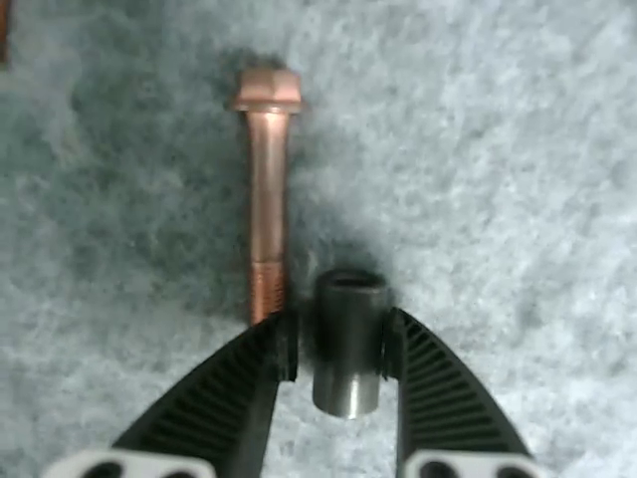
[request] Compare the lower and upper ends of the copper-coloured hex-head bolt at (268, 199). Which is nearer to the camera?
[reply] the upper end
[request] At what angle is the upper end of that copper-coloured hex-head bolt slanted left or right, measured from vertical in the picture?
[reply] 0 degrees
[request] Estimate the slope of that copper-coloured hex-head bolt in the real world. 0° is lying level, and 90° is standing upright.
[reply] 3 degrees
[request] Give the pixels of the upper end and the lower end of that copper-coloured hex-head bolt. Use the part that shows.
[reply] (267, 68) and (268, 323)
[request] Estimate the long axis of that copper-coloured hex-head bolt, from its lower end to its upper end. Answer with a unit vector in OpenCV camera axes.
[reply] x=0.02, y=-0.97, z=-0.24
